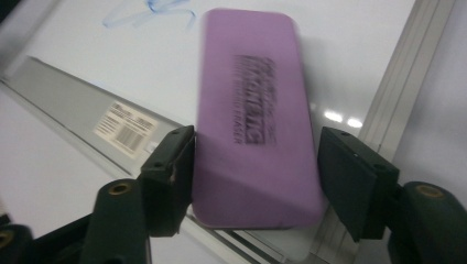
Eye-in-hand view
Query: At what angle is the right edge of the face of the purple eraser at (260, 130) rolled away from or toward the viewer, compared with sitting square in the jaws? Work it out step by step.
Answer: Normal (right, down, forward): [0.02, -0.38, -0.93]
Line between the fingertips: [1.00, 0.01, 0.01]
Result: 0°
